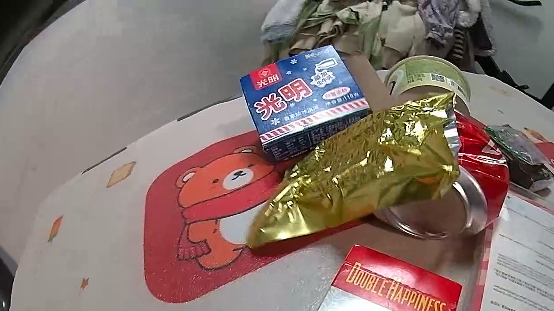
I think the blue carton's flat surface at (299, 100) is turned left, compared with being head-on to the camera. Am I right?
yes
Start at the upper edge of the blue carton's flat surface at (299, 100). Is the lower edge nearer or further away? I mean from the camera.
nearer
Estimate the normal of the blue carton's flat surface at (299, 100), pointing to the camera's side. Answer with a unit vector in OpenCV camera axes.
x=-0.21, y=-0.40, z=-0.89
